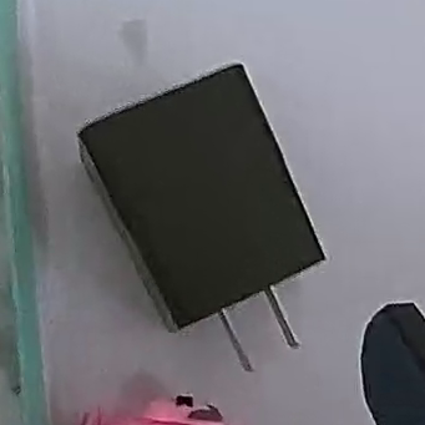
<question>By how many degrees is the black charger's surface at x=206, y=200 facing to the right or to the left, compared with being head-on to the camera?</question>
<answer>10 deg right</answer>
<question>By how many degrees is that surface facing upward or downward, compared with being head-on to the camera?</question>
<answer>10 deg up</answer>
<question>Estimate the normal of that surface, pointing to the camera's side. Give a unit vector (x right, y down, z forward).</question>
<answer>[0.18, -0.15, -0.97]</answer>
